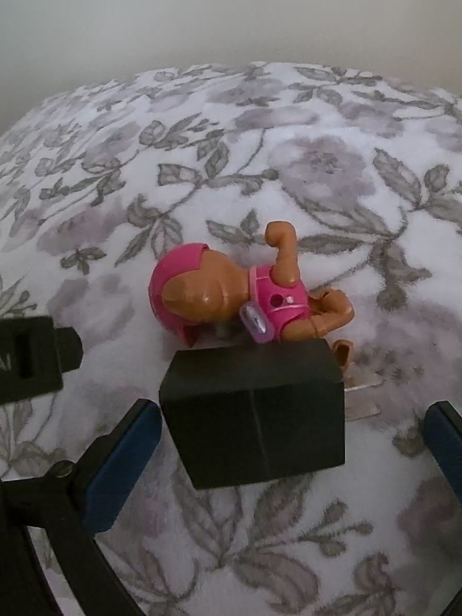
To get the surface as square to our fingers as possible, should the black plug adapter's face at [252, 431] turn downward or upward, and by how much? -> 0 degrees
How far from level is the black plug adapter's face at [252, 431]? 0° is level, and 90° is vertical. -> 45 degrees
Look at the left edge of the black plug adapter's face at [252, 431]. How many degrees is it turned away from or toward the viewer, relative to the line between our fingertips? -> 8 degrees toward
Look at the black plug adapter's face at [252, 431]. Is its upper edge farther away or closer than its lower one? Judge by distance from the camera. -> closer
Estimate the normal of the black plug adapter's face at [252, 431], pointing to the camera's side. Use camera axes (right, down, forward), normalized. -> x=-0.04, y=0.26, z=-0.97
